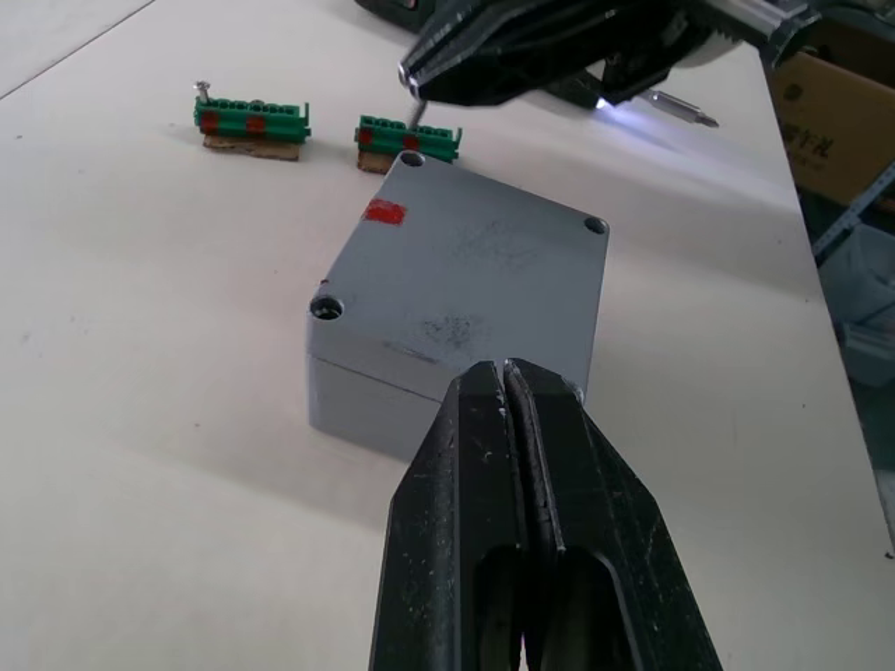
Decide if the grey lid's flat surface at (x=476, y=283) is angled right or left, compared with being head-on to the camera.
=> right
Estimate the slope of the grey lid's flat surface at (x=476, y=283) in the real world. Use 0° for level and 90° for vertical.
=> 0°
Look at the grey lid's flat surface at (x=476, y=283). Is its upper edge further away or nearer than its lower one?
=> further away
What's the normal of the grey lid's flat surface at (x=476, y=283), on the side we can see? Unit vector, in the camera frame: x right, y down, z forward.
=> (0.20, -0.58, -0.79)
